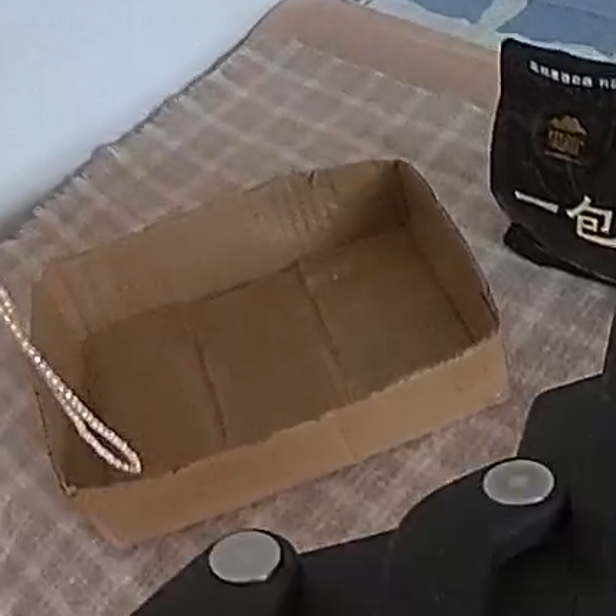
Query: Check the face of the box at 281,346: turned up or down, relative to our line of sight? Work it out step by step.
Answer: Normal (right, down, forward): [-0.22, -0.64, -0.73]
Result: Up.
